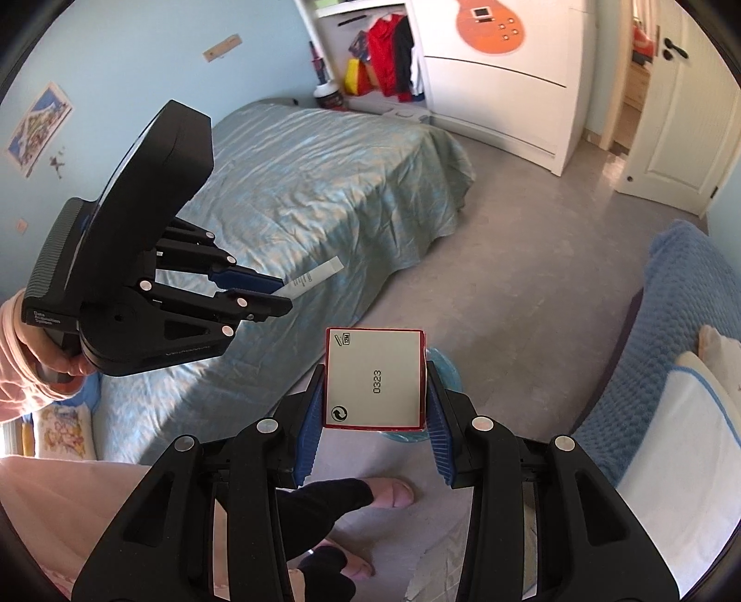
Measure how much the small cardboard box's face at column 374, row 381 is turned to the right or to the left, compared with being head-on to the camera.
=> 0 deg
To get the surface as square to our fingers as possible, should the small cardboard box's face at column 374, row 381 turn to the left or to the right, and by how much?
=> turn it right by 1 deg
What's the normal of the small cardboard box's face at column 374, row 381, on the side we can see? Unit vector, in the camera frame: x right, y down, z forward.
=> [-0.02, -0.22, -0.97]
